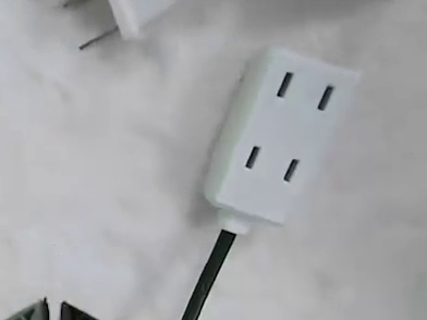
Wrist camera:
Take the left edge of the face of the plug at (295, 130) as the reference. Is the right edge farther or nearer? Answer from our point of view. Farther.
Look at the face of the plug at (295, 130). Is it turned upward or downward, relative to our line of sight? Downward.
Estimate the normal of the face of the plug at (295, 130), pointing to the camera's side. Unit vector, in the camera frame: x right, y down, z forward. [0.11, 0.23, -0.97]
